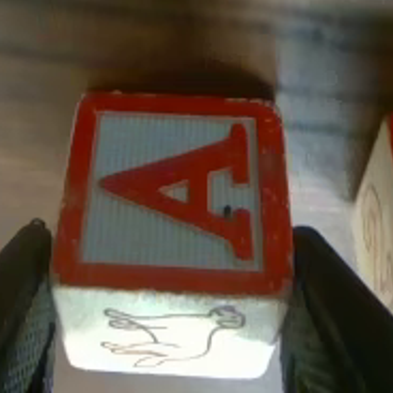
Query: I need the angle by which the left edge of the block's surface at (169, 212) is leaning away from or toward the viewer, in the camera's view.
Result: Toward by 2°
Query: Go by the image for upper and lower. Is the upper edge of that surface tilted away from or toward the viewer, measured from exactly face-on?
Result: Away
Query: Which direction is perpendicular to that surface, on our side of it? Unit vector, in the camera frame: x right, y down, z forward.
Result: [0.07, -0.48, -0.87]
